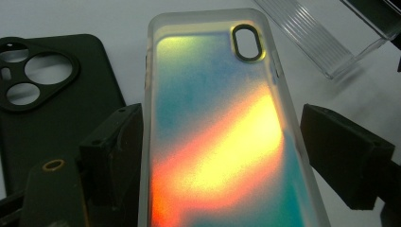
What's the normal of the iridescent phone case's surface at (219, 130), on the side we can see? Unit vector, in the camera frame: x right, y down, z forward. (-0.02, -0.36, -0.93)
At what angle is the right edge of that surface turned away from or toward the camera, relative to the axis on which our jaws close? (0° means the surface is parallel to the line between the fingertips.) 1° toward.
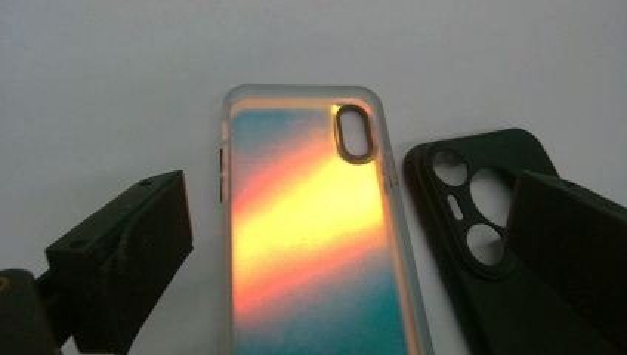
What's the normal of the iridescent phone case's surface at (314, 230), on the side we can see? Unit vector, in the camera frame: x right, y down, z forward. (0.15, -0.39, -0.91)
